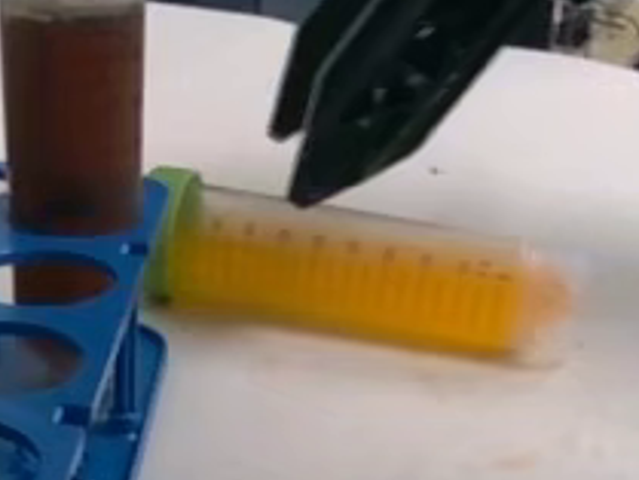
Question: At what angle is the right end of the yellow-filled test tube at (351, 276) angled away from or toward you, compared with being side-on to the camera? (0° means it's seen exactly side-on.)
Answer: 7 degrees toward me

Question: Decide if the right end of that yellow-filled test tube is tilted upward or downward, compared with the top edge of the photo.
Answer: downward

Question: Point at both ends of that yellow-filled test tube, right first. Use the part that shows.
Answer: (567, 317) and (143, 238)

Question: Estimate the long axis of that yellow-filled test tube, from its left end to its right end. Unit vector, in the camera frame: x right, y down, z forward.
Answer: (0.97, 0.19, -0.15)

